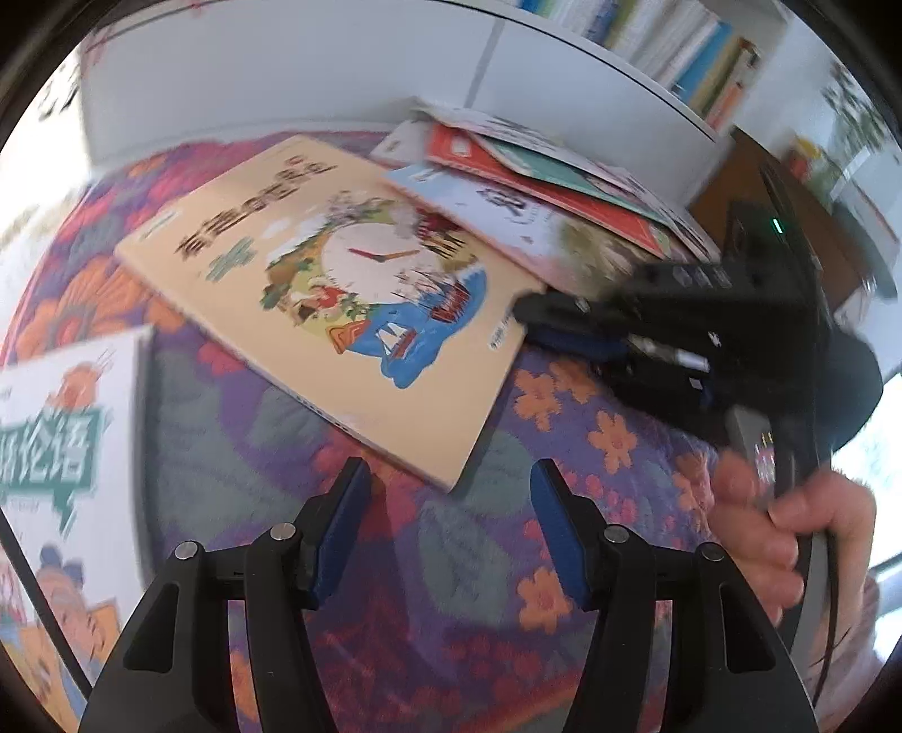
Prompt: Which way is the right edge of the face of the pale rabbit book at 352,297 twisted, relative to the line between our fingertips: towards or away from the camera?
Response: Away.

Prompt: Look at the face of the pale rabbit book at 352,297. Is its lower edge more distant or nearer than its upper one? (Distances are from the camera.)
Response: Nearer.

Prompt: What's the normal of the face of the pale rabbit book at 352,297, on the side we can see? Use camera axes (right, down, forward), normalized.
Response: [0.27, -0.50, -0.82]

